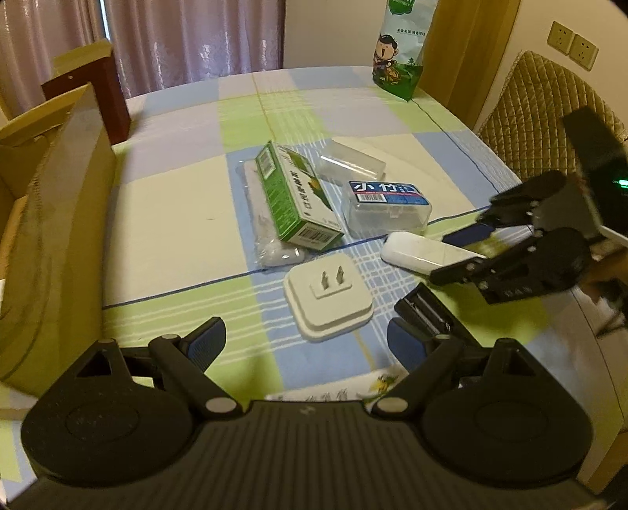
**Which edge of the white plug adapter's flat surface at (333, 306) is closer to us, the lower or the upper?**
lower

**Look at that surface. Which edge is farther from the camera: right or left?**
right

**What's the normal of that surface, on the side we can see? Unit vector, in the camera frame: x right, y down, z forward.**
x=0.08, y=-0.53, z=-0.84

